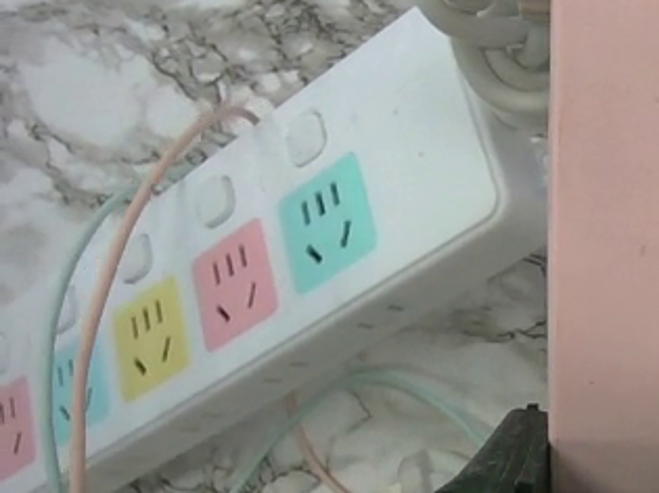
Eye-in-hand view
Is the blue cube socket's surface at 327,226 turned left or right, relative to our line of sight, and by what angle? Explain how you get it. Normal (right, down, forward): (-0.73, -0.14, -0.67)
Result: Left by 47°.
